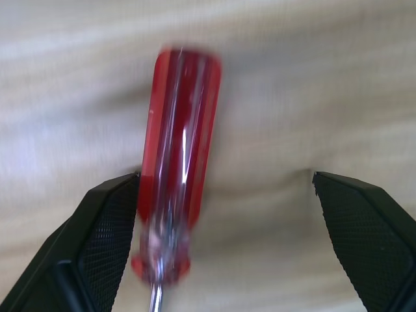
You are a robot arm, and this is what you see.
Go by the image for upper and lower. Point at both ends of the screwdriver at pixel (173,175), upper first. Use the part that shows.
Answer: (191,48) and (154,311)
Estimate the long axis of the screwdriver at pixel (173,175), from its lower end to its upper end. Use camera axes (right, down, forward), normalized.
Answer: (0.16, -0.98, -0.16)
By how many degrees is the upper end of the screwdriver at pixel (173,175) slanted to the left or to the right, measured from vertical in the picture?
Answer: 8 deg right.
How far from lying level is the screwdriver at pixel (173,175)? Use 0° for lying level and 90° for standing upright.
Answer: 2 deg.
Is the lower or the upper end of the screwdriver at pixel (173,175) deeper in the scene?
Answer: Lower.
